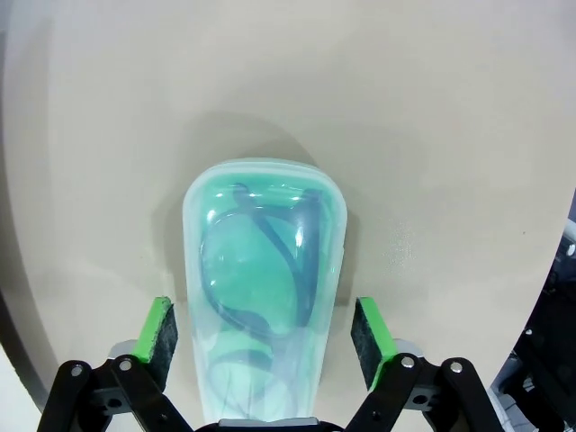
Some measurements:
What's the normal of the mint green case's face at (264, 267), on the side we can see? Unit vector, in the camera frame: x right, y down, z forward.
(0.05, 0.20, -0.98)
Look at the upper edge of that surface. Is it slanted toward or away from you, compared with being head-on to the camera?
Toward
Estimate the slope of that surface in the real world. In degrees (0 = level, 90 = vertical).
9 deg
